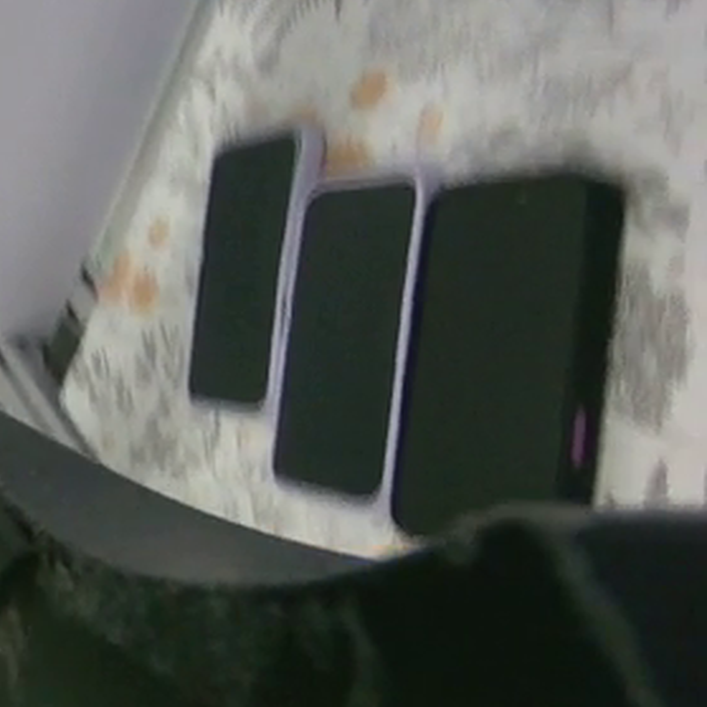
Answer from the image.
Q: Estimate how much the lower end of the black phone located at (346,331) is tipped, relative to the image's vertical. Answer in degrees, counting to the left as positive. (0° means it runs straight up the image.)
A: 7
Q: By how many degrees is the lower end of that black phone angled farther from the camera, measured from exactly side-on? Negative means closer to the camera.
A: -4
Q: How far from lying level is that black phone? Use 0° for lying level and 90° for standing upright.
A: 2 degrees
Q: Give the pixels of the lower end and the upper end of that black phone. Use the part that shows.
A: (325,493) and (365,170)
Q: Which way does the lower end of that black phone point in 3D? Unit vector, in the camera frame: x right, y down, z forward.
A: (-0.14, 0.99, -0.05)
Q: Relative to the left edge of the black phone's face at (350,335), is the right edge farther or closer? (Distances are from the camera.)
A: Closer
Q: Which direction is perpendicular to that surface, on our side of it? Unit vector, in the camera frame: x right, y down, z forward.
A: (-0.75, -0.13, -0.64)
